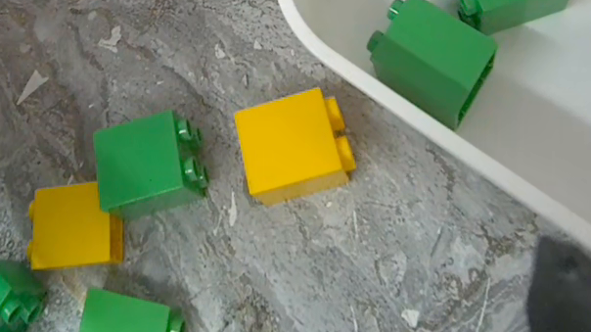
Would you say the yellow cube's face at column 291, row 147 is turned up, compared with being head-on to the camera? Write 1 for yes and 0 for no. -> 1
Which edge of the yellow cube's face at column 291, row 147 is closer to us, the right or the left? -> Right.
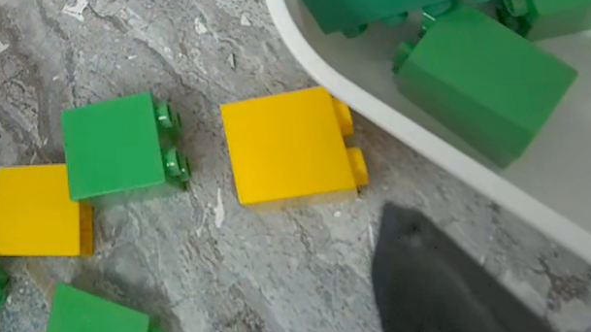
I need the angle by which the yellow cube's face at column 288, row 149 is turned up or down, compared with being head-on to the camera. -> Up by 8°.
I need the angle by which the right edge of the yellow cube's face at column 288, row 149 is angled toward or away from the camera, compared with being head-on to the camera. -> Toward by 5°.
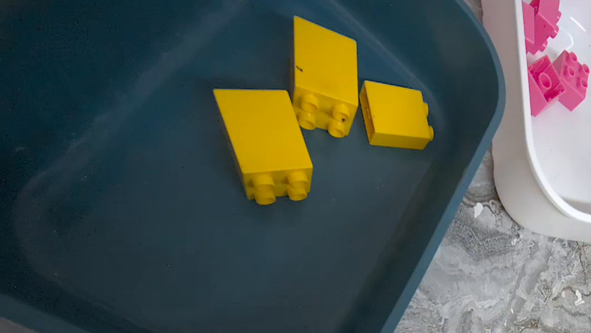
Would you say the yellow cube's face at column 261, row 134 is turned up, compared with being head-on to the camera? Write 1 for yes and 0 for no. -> 1
